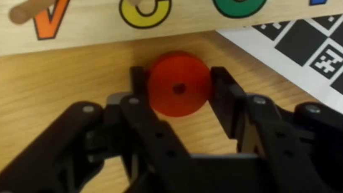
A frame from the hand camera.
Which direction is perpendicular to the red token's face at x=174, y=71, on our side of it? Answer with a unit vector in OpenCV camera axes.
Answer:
[0.19, 0.43, -0.88]
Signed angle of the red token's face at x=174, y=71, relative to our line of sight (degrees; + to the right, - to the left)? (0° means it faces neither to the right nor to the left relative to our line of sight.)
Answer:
13
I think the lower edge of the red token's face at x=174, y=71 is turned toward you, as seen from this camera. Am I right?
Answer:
No
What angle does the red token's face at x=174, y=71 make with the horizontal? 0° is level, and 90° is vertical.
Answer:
2 degrees
